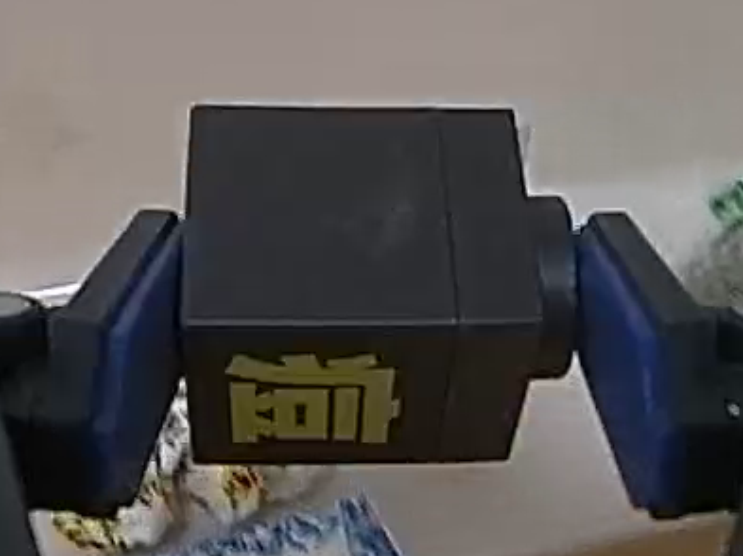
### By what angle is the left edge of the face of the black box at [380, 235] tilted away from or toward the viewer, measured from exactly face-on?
toward by 2°

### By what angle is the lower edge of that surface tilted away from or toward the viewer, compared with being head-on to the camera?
toward by 42°

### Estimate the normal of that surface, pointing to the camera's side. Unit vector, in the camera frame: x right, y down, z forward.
[0.02, -0.65, -0.76]

